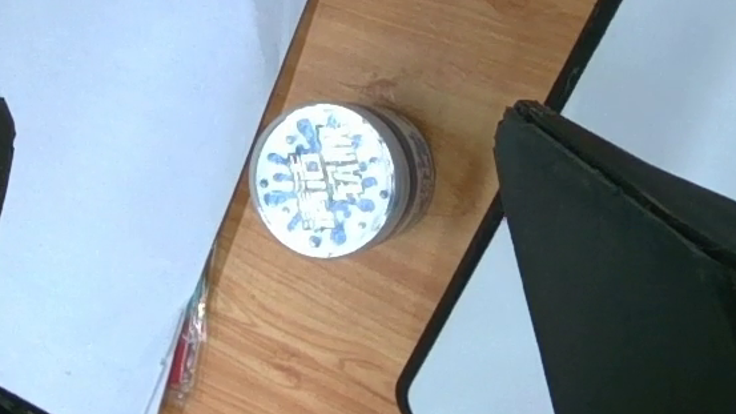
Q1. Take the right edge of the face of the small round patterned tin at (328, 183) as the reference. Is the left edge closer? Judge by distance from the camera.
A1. no

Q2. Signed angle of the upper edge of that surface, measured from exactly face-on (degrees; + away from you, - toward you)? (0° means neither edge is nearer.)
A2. -3

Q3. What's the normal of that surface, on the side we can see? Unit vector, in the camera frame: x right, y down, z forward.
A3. (-0.27, 0.08, -0.96)

